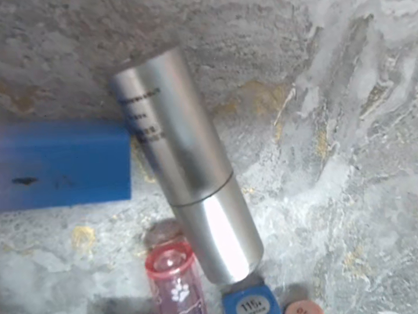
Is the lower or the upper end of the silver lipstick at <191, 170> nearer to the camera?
the upper end
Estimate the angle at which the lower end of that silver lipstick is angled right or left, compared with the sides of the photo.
25 deg right
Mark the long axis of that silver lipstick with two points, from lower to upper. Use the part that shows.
<243, 280> and <139, 58>
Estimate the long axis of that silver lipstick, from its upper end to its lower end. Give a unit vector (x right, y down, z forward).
(0.41, 0.86, 0.30)
